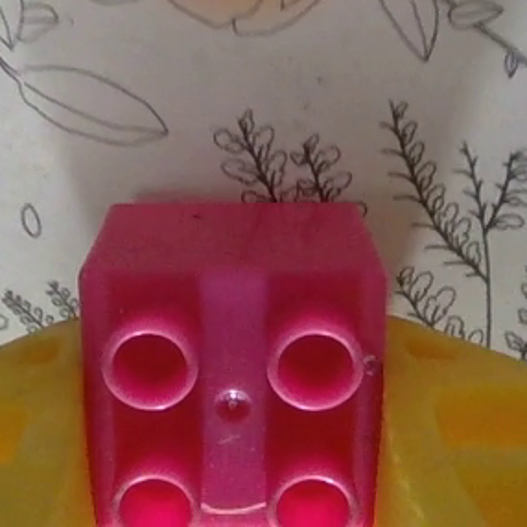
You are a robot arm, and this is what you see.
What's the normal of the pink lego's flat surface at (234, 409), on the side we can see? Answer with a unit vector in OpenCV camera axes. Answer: x=0.06, y=0.32, z=-0.95
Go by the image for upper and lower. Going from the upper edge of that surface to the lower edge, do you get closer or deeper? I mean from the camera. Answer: deeper
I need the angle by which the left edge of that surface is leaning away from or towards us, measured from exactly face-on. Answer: towards us by 1°
